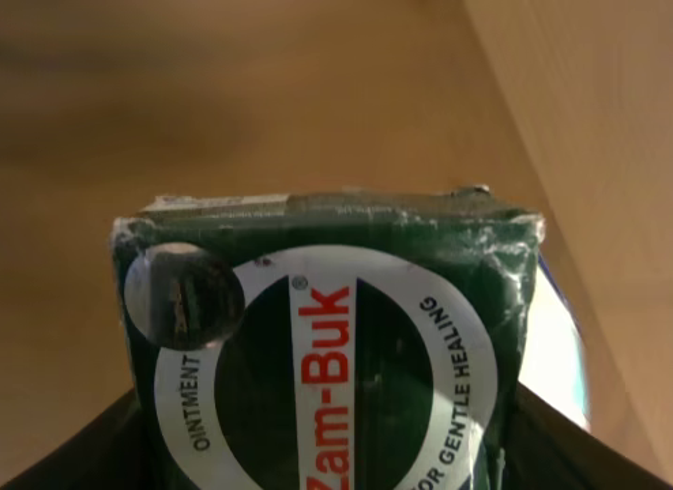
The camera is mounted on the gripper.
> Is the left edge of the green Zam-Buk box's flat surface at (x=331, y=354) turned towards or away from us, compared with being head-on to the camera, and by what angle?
6° towards us
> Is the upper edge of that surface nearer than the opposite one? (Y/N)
Y
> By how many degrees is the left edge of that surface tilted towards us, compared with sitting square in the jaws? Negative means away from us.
4
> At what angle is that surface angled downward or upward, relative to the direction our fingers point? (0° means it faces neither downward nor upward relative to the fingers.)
10° upward
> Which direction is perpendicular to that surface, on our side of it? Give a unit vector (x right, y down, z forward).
(0.10, 0.26, -0.96)
